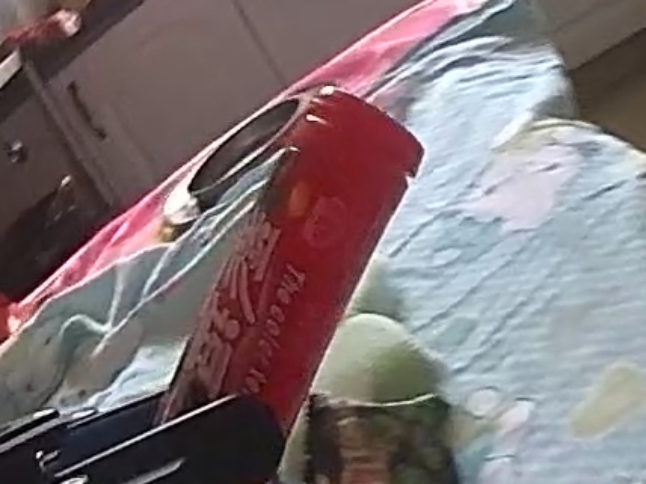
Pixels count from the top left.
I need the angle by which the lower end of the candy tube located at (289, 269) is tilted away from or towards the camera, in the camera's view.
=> 0 degrees.
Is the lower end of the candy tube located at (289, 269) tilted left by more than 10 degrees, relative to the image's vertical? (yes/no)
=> Yes.
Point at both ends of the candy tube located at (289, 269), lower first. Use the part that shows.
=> (216, 436) and (376, 107)
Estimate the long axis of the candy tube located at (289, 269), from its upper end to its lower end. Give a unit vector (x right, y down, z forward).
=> (-0.49, 0.87, -0.04)
